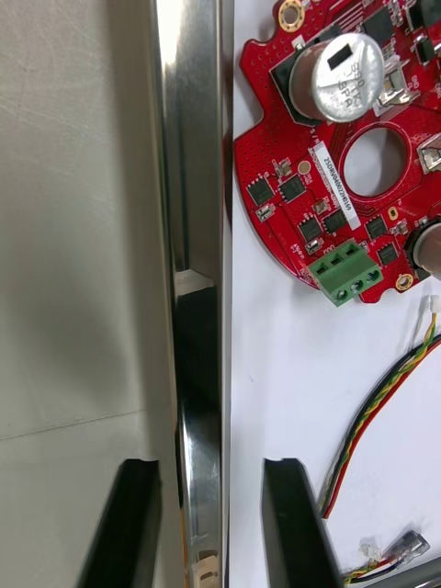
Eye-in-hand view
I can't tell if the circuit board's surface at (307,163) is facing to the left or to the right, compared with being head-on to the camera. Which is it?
to the right
